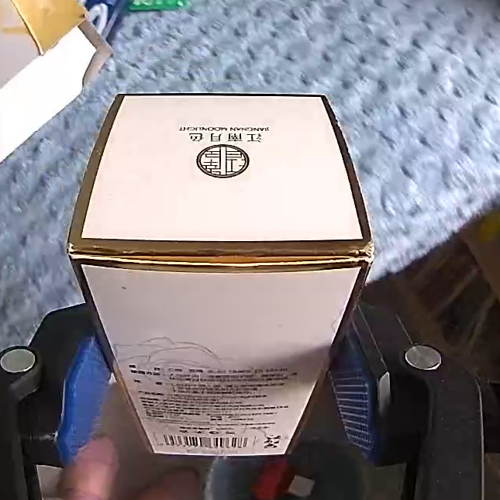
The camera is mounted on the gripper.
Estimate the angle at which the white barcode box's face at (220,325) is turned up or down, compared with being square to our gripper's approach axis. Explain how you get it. Normal (right, down, forward): [0.04, 0.73, -0.68]
Fingers: [-0.06, -0.45, 0.89]
Result: down by 21 degrees
